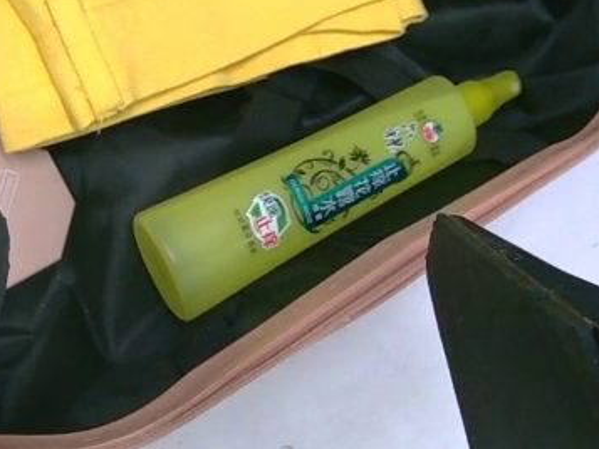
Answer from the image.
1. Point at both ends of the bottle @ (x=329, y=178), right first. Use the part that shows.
(x=516, y=76) and (x=150, y=275)
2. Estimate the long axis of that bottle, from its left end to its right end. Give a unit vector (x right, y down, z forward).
x=0.79, y=-0.45, z=0.42
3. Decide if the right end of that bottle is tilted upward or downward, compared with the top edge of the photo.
upward
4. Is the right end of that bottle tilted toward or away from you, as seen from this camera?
away from me
